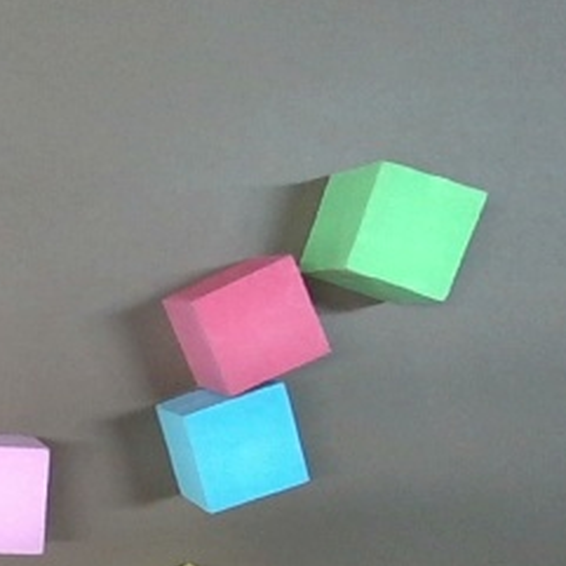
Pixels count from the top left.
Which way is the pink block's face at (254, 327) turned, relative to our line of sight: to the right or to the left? To the right
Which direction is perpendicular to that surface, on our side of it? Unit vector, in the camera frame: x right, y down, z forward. [0.37, 0.00, -0.93]
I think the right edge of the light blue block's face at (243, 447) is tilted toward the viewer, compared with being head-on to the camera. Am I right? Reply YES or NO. NO
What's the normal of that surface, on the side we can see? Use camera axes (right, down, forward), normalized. [0.37, -0.01, -0.93]
